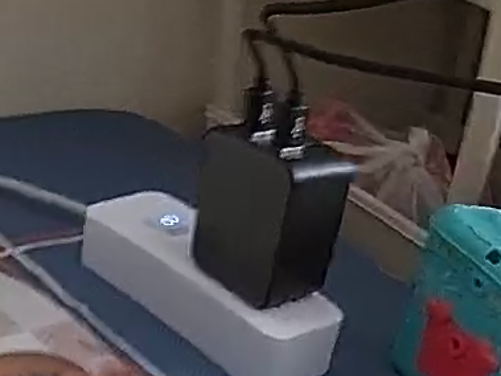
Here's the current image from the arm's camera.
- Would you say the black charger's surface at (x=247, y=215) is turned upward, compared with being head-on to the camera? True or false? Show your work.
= Normal (right, down, forward): x=-0.60, y=0.19, z=-0.77
Result: false
